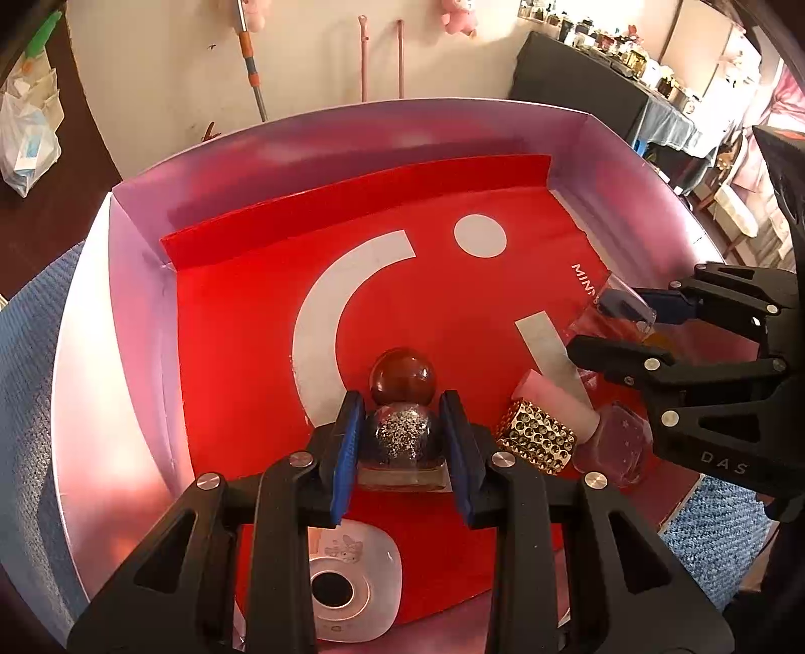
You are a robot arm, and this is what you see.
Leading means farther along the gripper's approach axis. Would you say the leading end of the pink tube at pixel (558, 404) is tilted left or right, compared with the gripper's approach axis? left
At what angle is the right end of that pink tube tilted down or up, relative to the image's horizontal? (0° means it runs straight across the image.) 35 degrees down
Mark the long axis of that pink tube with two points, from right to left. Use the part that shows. (595, 431) and (521, 378)
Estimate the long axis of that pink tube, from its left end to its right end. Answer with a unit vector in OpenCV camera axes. (0.78, 0.55, -0.28)
